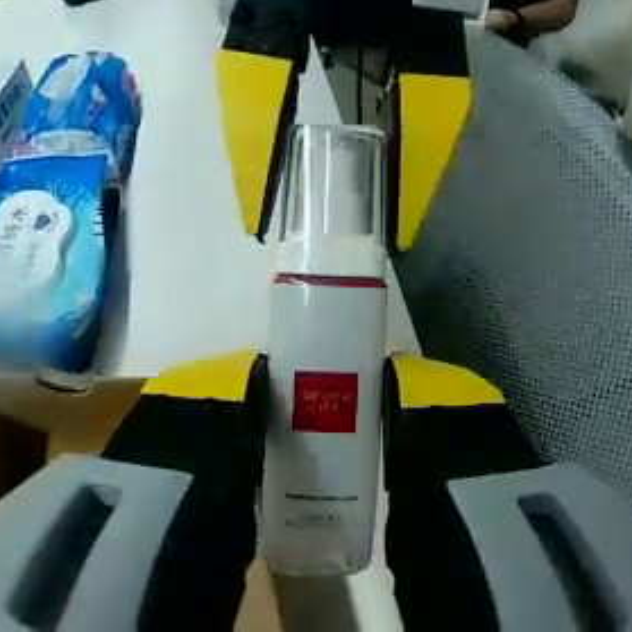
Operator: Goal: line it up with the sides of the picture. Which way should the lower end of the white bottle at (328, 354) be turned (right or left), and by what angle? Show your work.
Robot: Ends: lower (313, 576); upper (340, 126)
Result: turn it 3° right
